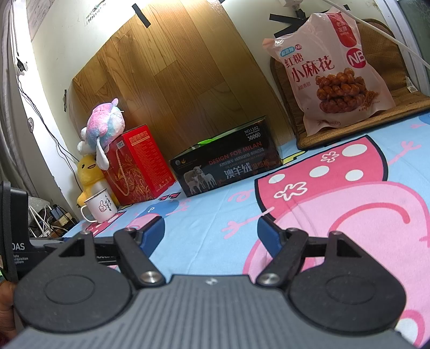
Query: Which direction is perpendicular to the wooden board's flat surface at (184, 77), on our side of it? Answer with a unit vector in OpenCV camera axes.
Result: [-0.33, 0.45, -0.83]
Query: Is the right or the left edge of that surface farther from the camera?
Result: Left.
